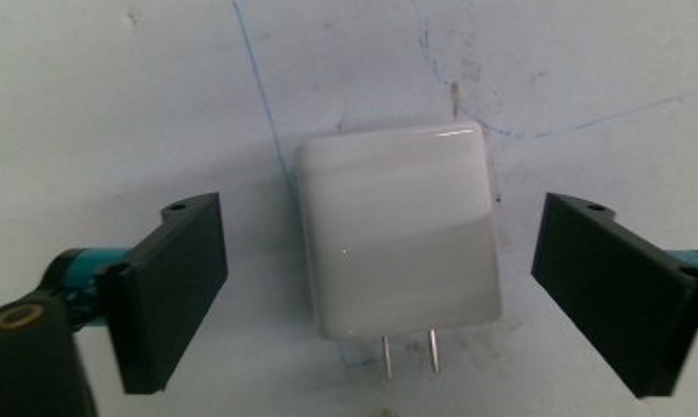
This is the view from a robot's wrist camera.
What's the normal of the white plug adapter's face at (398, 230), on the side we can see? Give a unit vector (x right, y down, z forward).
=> [-0.01, 0.01, -1.00]
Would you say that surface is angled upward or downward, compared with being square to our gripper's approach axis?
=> upward
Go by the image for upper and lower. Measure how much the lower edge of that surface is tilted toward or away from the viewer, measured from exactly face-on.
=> away from the viewer by 4 degrees
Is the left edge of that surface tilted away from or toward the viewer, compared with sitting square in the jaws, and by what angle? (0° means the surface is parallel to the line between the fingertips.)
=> away from the viewer by 1 degree
